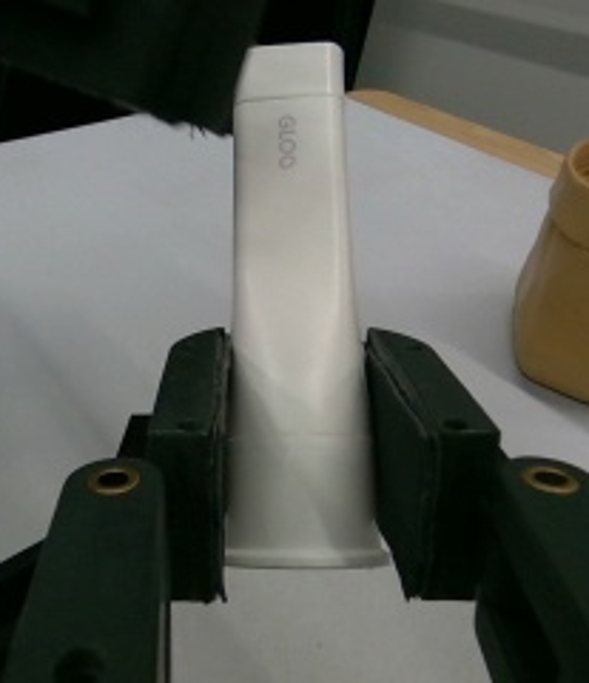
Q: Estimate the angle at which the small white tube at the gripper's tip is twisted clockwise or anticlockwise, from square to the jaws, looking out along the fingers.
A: Anticlockwise by 2 degrees
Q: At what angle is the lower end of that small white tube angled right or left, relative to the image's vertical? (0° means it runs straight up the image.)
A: Right by 3 degrees
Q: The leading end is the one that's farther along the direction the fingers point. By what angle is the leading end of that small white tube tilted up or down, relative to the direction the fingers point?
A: Up by 56 degrees
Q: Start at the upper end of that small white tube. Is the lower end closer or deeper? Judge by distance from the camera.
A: Closer
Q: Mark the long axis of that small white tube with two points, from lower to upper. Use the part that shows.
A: [310, 565] and [282, 47]
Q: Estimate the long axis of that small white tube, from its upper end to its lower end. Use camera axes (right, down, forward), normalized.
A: [0.05, 0.96, -0.28]
